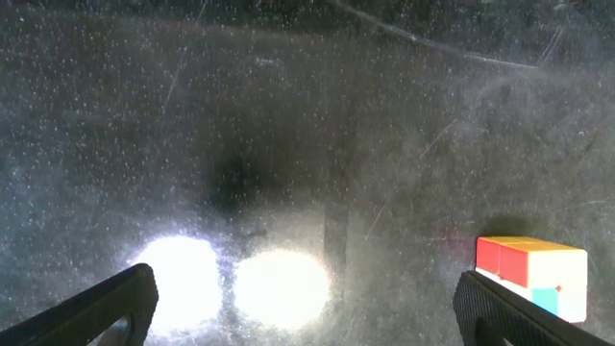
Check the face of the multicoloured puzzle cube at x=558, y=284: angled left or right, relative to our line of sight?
Right.
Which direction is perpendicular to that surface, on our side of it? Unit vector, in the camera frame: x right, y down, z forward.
[0.22, 0.01, -0.97]
